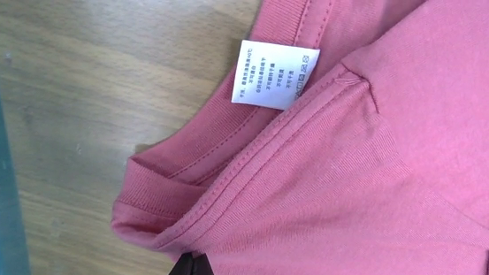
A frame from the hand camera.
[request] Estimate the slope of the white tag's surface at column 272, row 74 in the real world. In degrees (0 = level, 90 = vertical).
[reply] 0°
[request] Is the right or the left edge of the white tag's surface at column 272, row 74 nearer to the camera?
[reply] the left edge
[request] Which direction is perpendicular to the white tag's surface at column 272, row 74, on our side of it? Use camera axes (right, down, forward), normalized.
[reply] [0.09, 0.24, -0.97]
